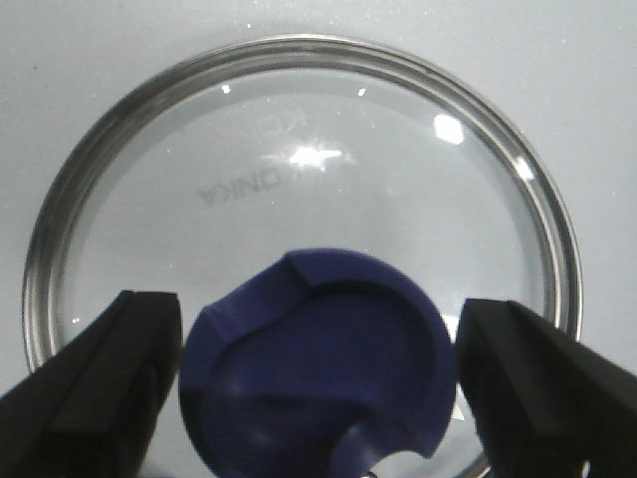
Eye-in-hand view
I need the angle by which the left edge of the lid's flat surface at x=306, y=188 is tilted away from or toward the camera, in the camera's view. Toward by 1 degree
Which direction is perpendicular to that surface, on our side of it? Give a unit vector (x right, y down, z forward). [0.05, 0.14, -0.99]
